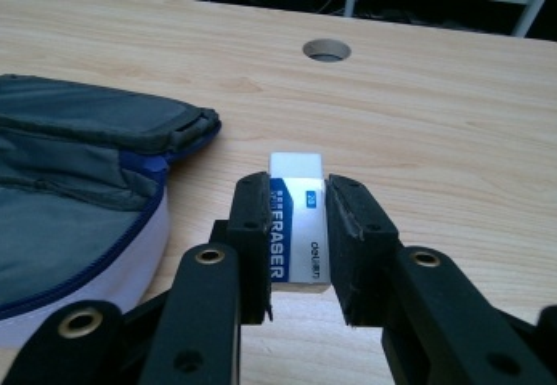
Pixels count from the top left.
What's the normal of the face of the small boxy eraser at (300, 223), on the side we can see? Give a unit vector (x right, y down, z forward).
x=0.09, y=-0.51, z=-0.85
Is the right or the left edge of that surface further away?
The right edge.
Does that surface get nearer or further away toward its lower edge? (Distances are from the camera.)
Nearer.
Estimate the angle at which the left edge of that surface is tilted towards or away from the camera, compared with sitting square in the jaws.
Towards the camera by 3 degrees.
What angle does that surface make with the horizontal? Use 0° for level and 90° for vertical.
11 degrees.
